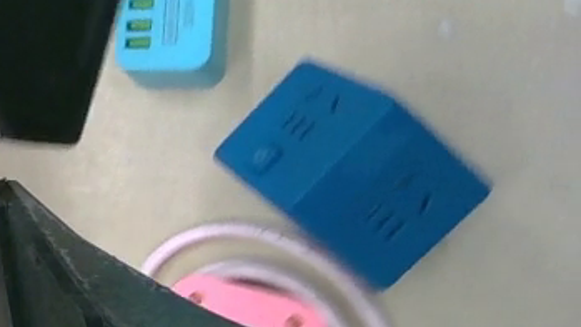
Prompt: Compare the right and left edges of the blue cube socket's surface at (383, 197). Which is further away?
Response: Right

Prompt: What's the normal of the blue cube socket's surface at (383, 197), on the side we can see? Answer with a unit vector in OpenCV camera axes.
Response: (0.50, 0.37, -0.78)

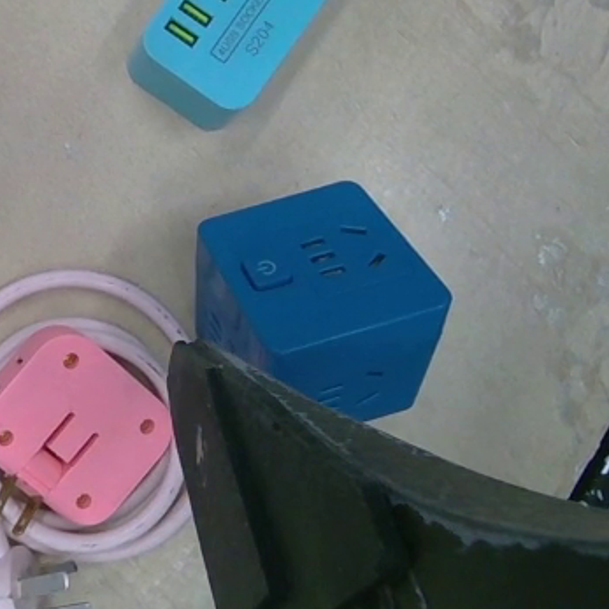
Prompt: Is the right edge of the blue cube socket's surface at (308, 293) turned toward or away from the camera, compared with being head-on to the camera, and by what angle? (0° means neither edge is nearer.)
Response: 8 degrees away

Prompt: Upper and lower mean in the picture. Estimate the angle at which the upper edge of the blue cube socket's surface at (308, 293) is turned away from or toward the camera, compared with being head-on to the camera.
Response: 39 degrees away

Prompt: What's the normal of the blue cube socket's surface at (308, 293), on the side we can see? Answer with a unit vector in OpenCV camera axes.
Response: (0.10, -0.61, -0.78)

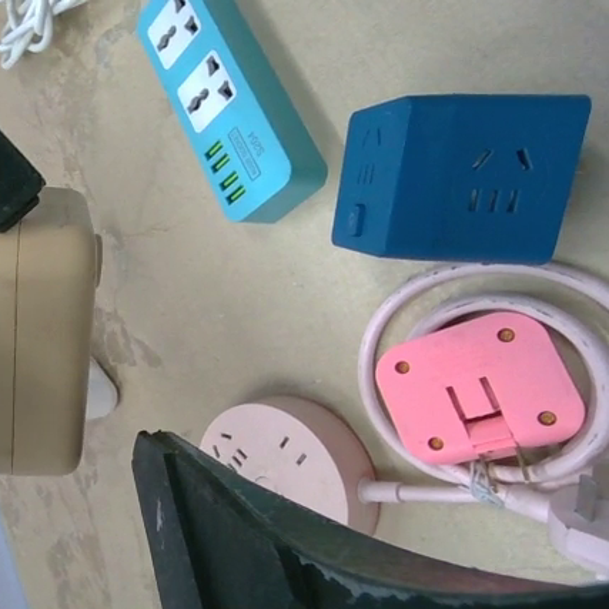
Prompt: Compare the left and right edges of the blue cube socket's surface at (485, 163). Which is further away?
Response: Right

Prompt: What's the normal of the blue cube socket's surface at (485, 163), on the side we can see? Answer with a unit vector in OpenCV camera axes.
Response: (0.27, 0.18, -0.94)

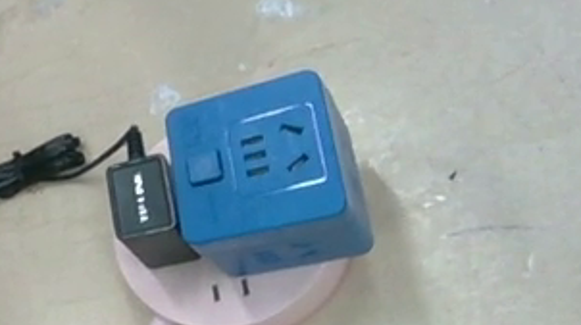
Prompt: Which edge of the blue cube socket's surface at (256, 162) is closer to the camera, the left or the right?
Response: Right

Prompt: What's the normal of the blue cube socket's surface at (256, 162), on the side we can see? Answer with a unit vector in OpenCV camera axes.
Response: (-0.21, -0.32, -0.92)

